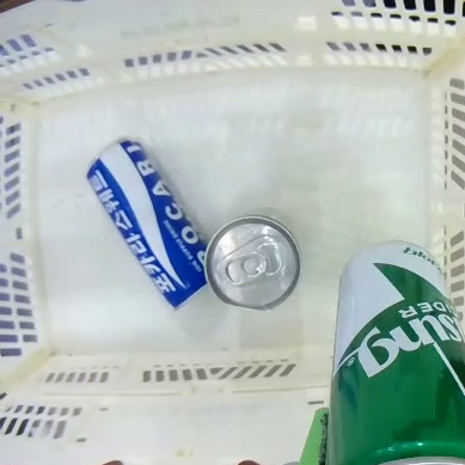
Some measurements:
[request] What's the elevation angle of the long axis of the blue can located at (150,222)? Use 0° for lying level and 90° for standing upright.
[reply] 1 deg
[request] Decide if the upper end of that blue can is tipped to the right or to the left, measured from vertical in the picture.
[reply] Left
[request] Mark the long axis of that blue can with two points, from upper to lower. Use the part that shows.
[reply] (108,148) and (197,293)
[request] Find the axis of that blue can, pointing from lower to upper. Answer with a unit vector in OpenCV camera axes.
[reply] (-0.55, -0.83, 0.04)
